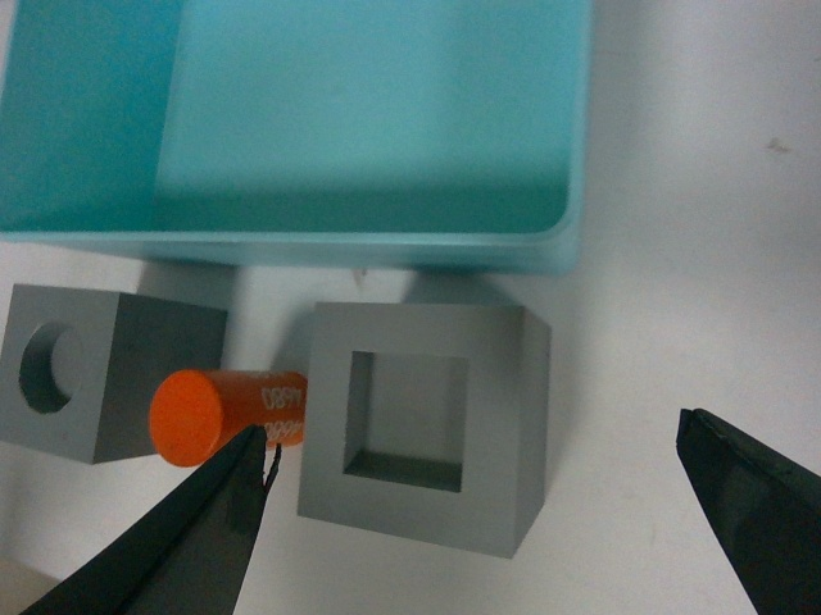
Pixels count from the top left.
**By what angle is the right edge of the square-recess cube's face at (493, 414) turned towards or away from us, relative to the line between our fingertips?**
22 degrees towards

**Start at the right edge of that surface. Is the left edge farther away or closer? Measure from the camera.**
farther away

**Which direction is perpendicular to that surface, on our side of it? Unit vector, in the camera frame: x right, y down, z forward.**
x=-0.37, y=-0.17, z=-0.91

